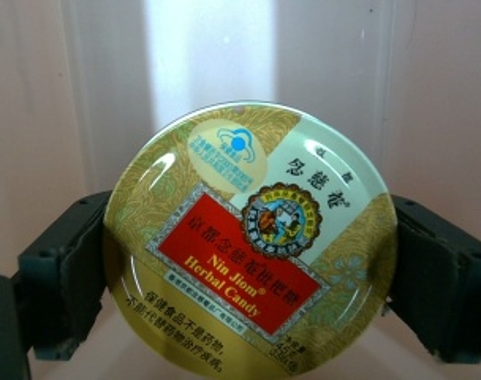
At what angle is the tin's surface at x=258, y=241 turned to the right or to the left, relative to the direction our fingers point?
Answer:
left by 2 degrees
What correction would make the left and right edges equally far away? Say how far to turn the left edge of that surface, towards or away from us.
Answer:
turn it away from us by 7 degrees
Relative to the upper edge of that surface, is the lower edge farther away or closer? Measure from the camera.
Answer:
farther away
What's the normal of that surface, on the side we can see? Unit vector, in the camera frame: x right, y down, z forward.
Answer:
[0.06, 0.19, -0.98]
